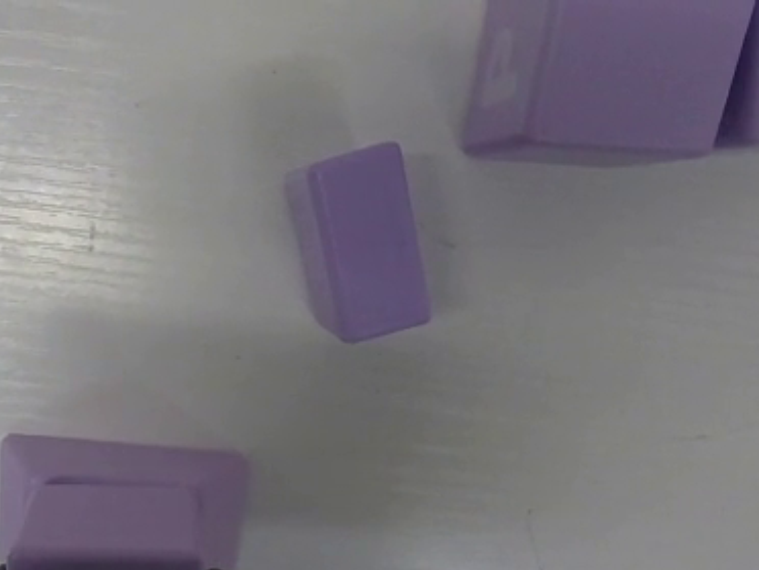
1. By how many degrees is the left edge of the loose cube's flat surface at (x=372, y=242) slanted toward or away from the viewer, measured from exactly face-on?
12 degrees toward
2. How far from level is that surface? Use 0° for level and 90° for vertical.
1 degree
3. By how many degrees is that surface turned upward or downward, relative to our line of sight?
2 degrees down
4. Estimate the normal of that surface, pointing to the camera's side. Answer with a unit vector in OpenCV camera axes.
x=0.22, y=0.09, z=-0.97
